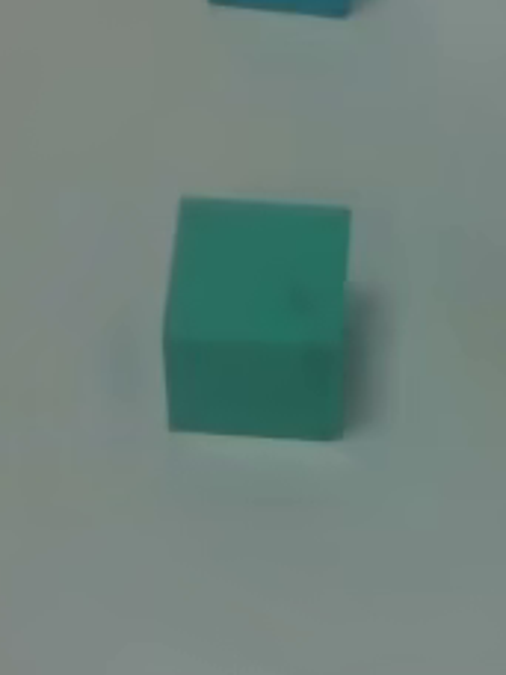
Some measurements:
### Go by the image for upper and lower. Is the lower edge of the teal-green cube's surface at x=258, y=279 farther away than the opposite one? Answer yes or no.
no

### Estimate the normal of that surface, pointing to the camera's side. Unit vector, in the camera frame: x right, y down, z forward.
[0.00, -0.55, -0.84]

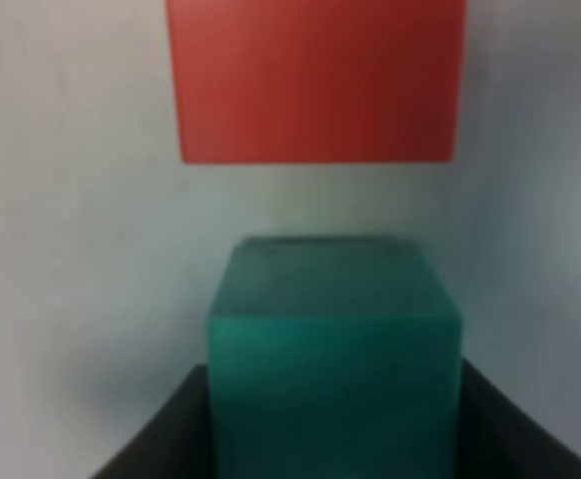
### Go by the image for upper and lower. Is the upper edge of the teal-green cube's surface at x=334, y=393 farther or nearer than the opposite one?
nearer

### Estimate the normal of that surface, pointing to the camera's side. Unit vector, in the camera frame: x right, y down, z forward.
[-0.02, 0.26, -0.97]

